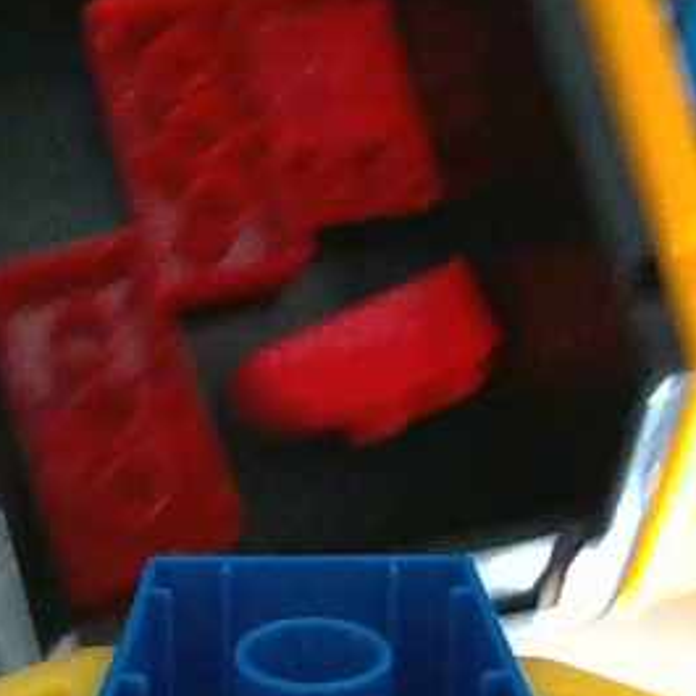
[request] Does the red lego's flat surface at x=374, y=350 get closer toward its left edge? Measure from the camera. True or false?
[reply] true
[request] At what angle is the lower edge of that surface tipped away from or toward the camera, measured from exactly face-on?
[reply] 11 degrees toward
